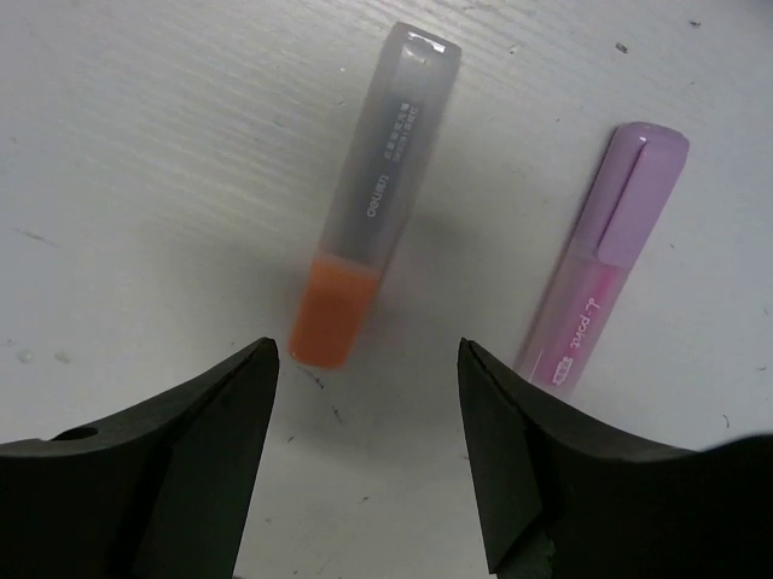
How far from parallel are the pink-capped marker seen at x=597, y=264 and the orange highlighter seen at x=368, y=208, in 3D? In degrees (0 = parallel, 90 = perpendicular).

15 degrees.

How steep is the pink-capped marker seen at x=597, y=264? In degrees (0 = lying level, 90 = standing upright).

4 degrees.

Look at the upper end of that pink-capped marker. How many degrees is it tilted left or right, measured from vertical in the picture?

25 degrees right.

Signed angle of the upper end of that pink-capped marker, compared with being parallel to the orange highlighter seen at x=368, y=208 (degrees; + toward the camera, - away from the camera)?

15

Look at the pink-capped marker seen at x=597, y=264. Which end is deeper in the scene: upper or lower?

Lower.

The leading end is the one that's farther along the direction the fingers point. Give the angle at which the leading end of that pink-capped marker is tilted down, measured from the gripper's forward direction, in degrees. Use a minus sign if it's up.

-70

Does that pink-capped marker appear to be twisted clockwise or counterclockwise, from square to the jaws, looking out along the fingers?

Clockwise.

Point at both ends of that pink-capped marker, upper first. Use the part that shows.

x=662, y=126 and x=540, y=386

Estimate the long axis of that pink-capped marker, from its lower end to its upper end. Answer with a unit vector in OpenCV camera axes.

[0.19, -0.85, -0.49]

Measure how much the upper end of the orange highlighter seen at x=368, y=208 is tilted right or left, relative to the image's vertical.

19 degrees right.

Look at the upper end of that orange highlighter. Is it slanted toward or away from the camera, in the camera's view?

Toward.

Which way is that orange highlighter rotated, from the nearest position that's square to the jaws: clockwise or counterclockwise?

Clockwise.

